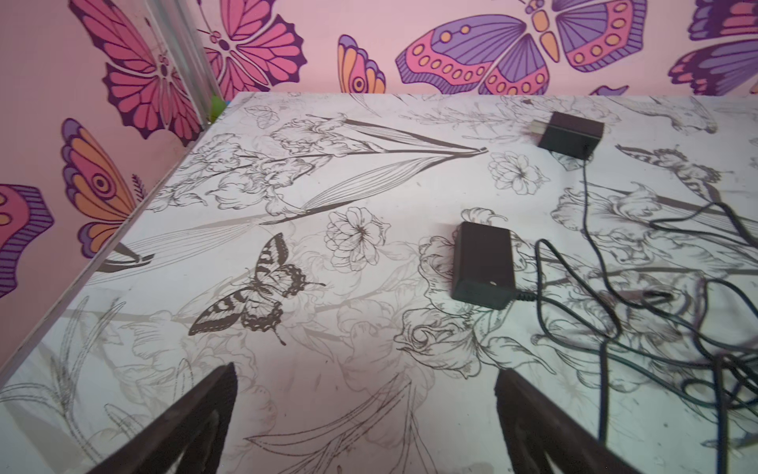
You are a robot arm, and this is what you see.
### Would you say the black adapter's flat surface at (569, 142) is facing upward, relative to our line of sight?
nope

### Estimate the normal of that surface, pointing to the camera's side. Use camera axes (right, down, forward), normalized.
(-0.53, 0.65, -0.54)

